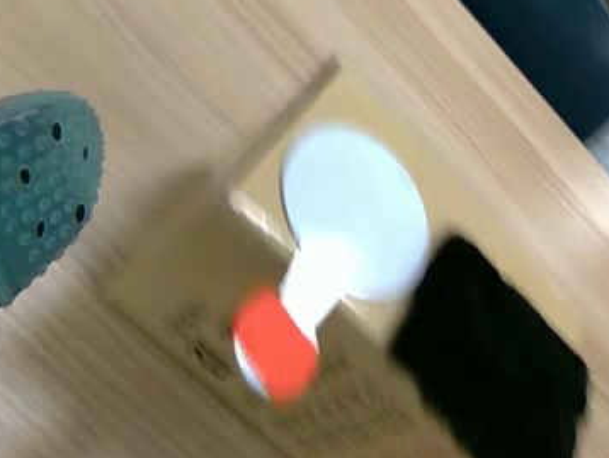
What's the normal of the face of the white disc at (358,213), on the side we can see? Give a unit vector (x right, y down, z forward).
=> [0.54, -0.36, -0.76]
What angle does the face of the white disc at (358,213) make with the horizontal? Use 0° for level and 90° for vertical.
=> 0°
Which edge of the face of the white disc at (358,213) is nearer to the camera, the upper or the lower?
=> lower
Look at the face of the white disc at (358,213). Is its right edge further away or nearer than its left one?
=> further away
